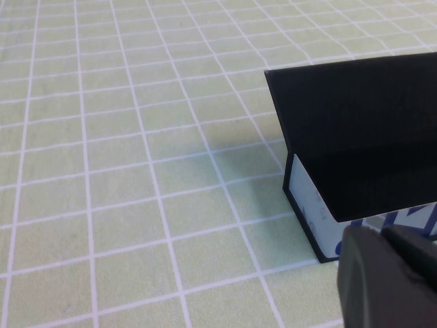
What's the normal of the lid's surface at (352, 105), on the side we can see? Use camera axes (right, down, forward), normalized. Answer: [0.14, -0.13, -0.98]
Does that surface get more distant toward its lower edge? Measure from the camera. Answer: No
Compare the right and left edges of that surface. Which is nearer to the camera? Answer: The left edge
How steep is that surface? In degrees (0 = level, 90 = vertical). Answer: 41°
